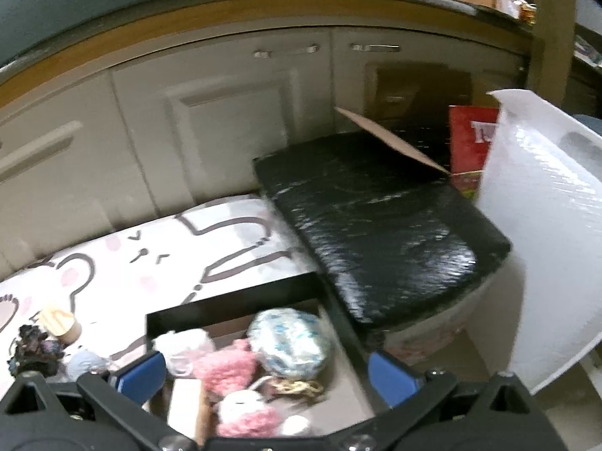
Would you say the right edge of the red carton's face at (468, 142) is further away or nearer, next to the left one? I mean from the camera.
further away
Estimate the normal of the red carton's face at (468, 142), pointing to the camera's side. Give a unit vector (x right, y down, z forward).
(0.27, 0.21, -0.94)
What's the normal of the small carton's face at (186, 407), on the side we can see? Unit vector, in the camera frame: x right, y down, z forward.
(0.10, -0.81, -0.58)
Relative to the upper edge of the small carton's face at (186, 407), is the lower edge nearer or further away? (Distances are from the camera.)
nearer
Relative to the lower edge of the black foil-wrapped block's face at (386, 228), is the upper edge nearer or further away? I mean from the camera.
further away
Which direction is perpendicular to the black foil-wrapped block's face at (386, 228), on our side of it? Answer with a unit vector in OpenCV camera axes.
(-0.10, -0.71, -0.70)
